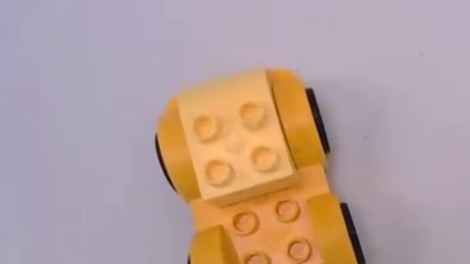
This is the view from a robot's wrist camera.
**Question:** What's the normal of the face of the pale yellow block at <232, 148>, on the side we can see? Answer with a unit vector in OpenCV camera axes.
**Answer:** x=-0.20, y=-0.19, z=-0.96

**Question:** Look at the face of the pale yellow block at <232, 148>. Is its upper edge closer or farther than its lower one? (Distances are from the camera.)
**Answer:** farther

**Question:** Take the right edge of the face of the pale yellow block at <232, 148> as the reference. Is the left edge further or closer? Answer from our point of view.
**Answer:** further

